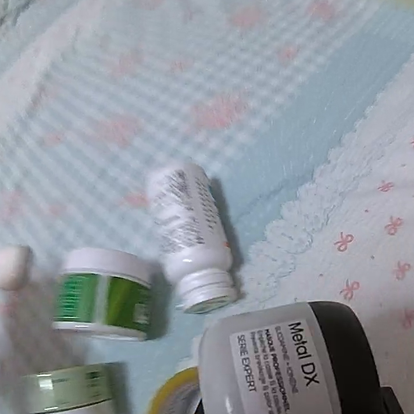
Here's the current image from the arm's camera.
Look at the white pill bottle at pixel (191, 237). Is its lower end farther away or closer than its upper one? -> closer
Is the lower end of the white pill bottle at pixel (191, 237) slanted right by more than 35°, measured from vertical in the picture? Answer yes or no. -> no
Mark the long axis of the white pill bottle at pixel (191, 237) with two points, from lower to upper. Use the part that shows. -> (210, 311) and (174, 163)
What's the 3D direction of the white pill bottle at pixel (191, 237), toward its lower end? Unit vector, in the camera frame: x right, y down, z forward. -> (0.24, 0.90, -0.37)
